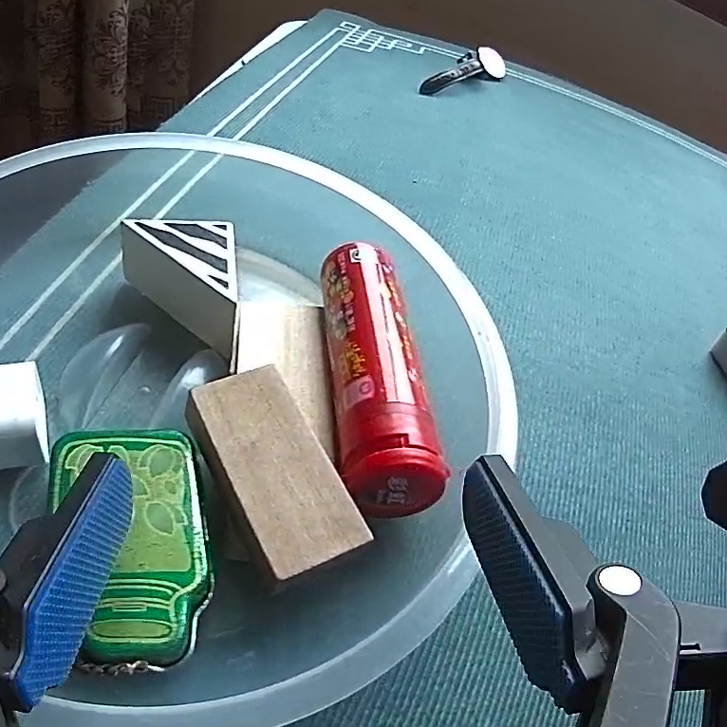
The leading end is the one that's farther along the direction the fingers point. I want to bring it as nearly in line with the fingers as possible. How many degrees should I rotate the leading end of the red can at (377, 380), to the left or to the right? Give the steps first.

Ends: upper (354, 241); lower (398, 518)
Axis, lower to upper (right, down, forward): x=-0.12, y=-0.78, z=0.61
Fingers: x=-0.13, y=-0.36, z=0.92
Result: turn it 2° to the right

